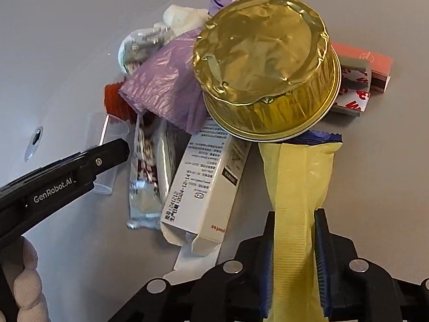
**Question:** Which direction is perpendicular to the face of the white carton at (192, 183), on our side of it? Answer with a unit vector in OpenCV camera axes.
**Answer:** [-0.40, -0.42, -0.81]

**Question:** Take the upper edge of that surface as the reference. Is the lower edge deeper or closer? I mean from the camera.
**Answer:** closer

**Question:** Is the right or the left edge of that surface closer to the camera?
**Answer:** right

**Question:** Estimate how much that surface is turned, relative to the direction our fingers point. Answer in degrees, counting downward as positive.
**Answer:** -40

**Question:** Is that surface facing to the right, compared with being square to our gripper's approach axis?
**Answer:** no

